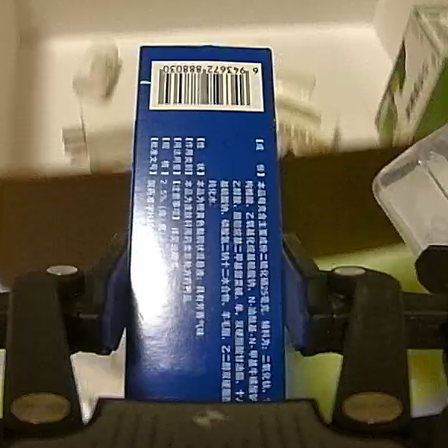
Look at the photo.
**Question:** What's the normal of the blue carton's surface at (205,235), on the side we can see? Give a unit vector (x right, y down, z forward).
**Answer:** (0.08, -0.27, -0.96)

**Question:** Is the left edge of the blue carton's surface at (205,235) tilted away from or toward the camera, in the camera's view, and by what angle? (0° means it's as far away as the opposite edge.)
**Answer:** 3° toward

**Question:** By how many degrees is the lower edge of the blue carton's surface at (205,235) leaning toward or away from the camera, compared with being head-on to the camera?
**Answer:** 15° toward

